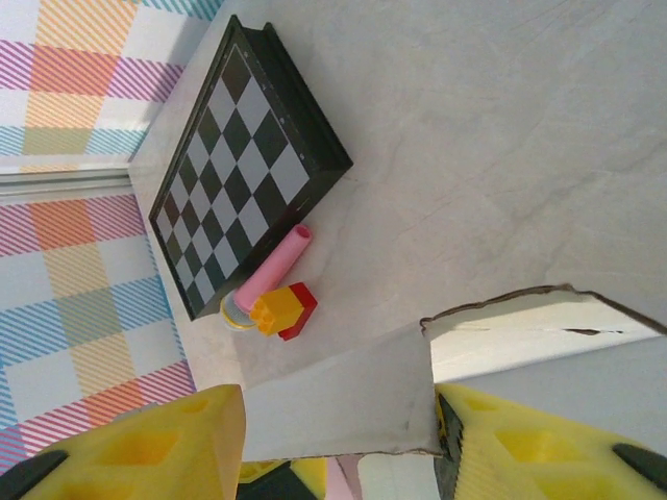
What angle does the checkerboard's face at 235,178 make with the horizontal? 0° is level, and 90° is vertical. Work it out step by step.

Normal (right, down, forward): x=-0.71, y=0.19, z=-0.68
Up: x=-0.71, y=0.19, z=-0.68
Result: 0 deg

